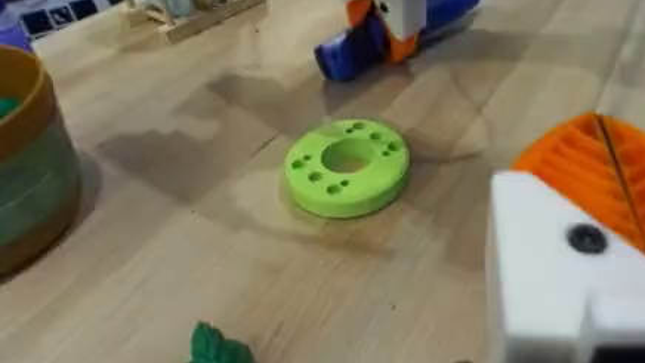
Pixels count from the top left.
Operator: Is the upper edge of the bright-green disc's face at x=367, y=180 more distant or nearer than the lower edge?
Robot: more distant
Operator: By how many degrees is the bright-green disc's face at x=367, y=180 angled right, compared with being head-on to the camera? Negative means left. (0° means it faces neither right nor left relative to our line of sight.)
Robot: -7
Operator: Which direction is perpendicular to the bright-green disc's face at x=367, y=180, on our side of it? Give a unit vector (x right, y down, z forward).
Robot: [-0.14, -0.71, -0.69]
